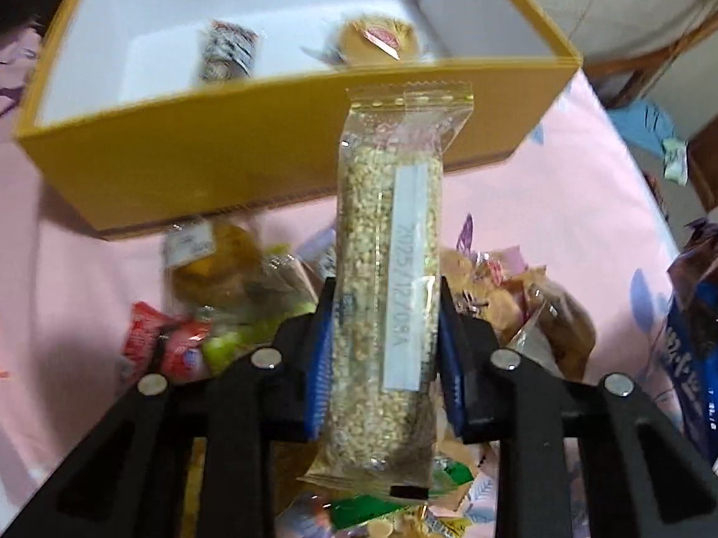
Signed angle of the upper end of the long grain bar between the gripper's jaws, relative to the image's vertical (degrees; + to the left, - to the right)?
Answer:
-3
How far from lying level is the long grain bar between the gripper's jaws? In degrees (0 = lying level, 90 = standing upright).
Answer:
12 degrees
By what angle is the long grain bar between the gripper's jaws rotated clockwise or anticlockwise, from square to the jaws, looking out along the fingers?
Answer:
clockwise by 4 degrees
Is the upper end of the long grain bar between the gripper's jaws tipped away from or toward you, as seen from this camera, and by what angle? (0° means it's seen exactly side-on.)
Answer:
away by 4 degrees
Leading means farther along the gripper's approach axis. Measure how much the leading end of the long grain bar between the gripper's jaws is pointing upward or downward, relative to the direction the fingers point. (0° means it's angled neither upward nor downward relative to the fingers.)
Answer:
up by 57 degrees
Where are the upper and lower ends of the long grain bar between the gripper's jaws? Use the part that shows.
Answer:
(x=397, y=78) and (x=372, y=495)
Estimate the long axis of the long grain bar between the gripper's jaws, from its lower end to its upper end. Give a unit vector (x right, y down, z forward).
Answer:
(0.07, -0.99, 0.09)
